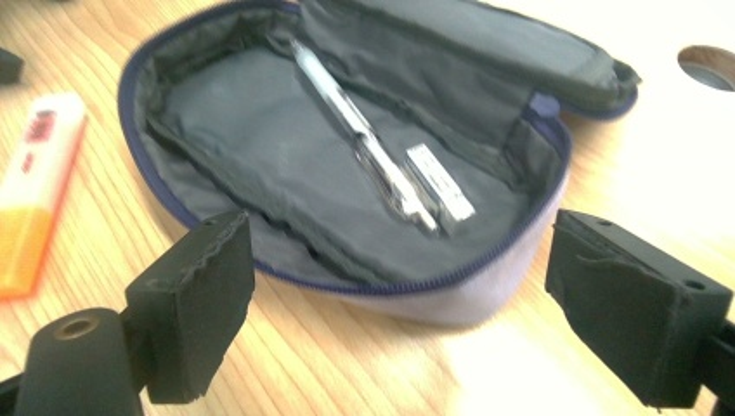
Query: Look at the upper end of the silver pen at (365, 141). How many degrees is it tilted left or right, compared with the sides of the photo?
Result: Left by 34°
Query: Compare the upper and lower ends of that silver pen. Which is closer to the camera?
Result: Lower
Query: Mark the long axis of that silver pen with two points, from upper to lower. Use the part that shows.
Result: (294, 38) and (429, 235)
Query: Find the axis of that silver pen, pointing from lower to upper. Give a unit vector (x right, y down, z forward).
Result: (-0.48, -0.78, 0.41)
